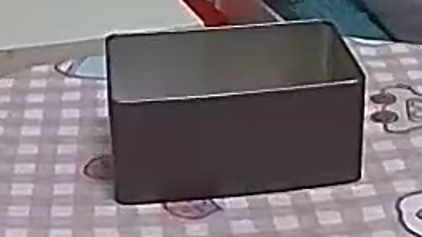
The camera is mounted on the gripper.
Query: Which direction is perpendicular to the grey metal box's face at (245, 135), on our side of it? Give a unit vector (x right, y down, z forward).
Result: x=0.12, y=0.47, z=-0.88
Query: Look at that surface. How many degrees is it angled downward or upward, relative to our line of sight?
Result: down by 29 degrees
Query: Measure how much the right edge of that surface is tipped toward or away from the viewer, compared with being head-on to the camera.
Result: away by 10 degrees
